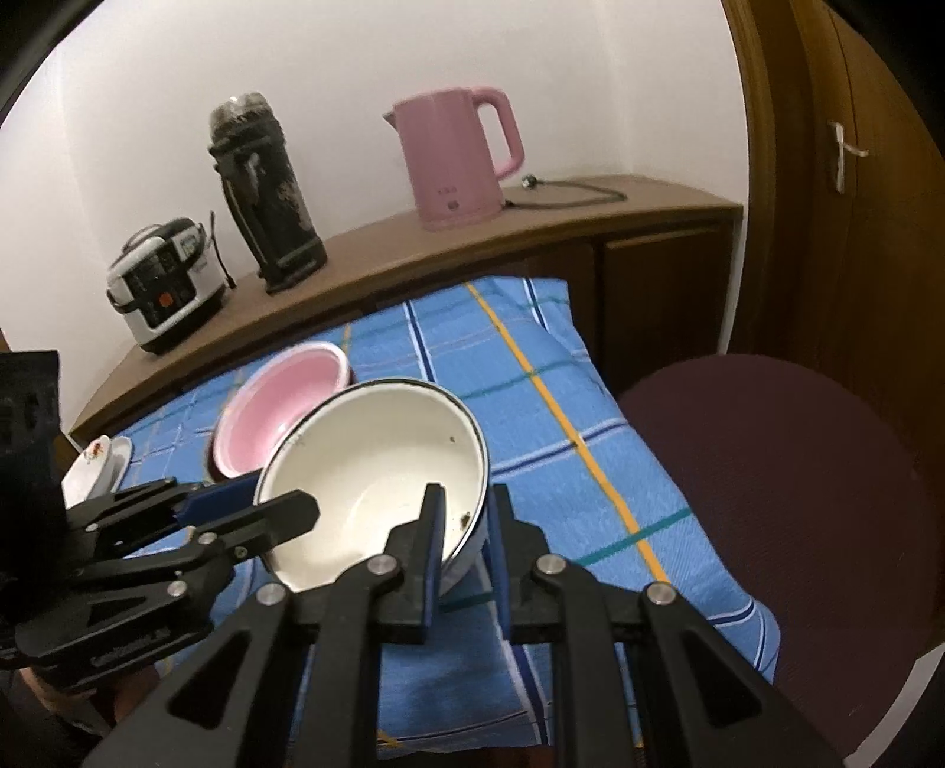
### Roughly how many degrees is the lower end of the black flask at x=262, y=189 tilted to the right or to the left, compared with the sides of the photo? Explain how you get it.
Ends: lower x=302, y=280; upper x=228, y=99
Result: Right by 22°.

